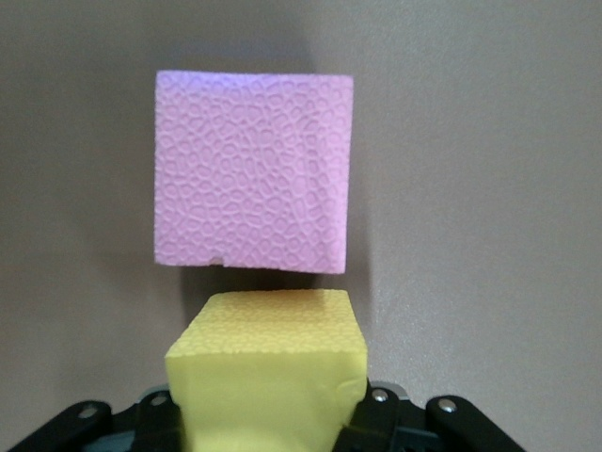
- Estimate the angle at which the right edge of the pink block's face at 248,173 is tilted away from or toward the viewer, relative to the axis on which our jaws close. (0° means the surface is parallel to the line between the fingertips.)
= 0 degrees
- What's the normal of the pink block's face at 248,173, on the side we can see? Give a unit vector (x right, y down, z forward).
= x=0.00, y=0.08, z=-1.00
